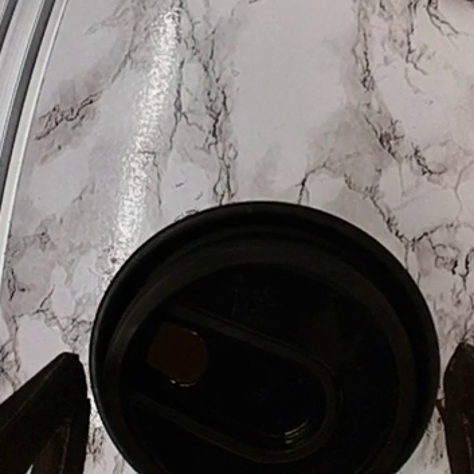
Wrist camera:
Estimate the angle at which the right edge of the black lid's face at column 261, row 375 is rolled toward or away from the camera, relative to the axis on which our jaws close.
Toward by 2°

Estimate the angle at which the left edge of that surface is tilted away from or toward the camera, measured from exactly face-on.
Away by 2°

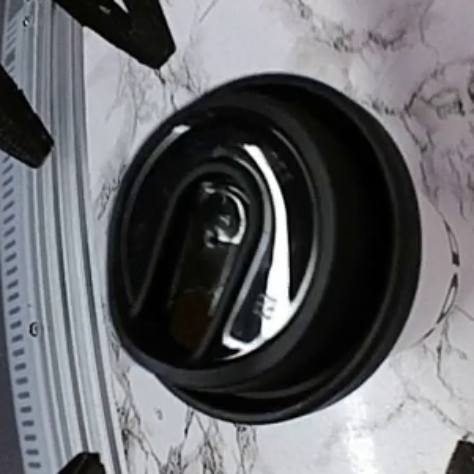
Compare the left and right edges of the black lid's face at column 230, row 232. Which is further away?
Left

